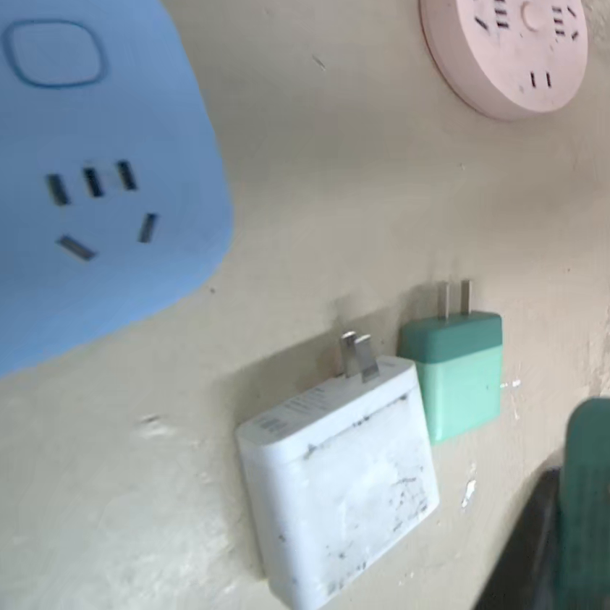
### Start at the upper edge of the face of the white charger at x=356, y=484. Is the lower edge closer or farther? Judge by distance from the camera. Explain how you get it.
Normal (right, down, forward): (0.39, 0.09, -0.92)
Result: farther

